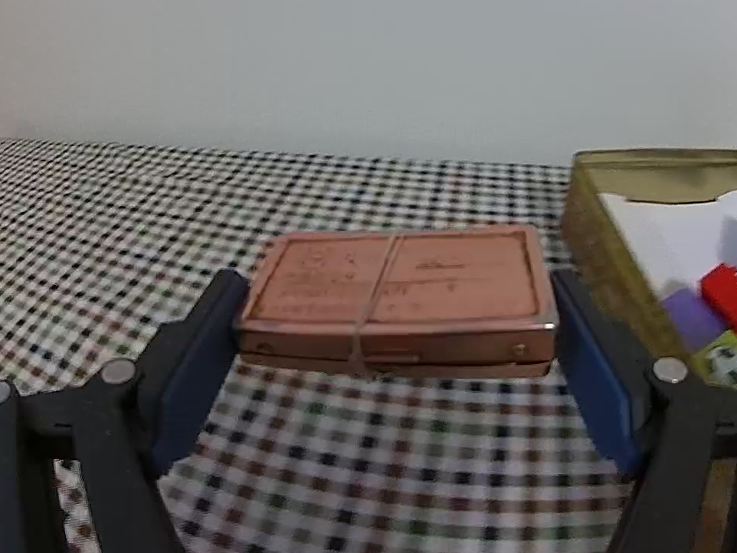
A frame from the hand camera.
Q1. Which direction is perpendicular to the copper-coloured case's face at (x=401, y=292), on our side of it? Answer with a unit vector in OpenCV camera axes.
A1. (-0.14, -0.76, -0.63)

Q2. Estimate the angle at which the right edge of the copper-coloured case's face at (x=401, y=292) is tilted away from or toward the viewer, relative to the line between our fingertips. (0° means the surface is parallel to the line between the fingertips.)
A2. 7° toward

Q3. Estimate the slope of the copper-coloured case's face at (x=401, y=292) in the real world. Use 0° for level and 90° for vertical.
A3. 6°

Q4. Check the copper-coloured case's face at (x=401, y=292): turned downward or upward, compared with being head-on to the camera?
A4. up

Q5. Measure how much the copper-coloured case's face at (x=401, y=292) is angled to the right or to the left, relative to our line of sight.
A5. 9° left

